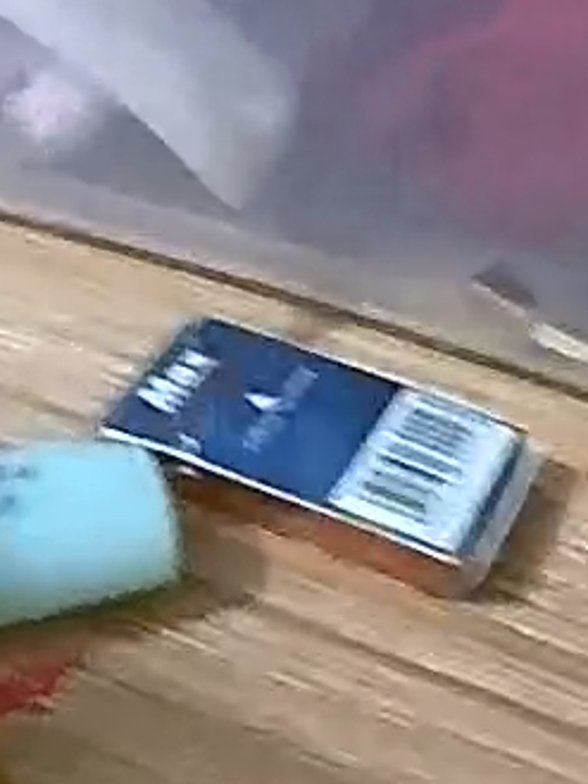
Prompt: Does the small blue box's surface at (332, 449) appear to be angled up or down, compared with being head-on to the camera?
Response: up

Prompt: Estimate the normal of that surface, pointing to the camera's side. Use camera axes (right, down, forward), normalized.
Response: x=0.07, y=-0.76, z=-0.64

